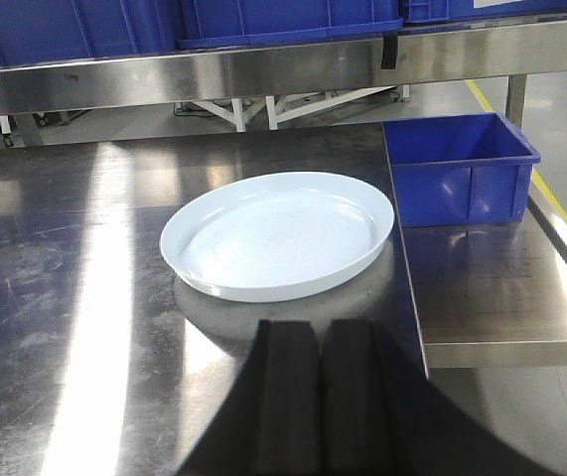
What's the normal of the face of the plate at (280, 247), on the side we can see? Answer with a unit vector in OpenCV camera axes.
(-0.14, -0.84, -0.53)
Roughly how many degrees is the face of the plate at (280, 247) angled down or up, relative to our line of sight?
Up by 57 deg.
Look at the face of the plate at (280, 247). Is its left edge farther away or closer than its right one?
Farther away.
